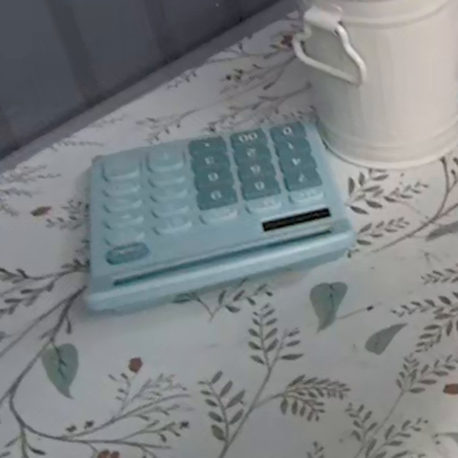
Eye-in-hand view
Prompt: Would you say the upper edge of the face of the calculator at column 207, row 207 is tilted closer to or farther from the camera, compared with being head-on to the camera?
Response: farther from the camera

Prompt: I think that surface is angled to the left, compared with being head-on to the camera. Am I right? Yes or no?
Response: yes

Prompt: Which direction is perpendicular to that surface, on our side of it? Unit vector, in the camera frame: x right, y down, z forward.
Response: (-0.21, -0.79, -0.58)

